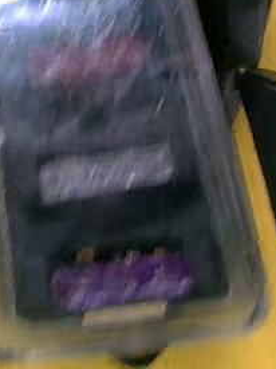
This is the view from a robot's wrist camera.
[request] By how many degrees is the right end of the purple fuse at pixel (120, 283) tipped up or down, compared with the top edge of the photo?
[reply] up by 8°
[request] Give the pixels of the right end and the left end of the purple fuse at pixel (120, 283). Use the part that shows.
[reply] (191, 272) and (51, 292)
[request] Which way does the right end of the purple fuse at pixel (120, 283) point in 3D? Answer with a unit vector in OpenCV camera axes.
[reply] [0.98, -0.17, 0.05]
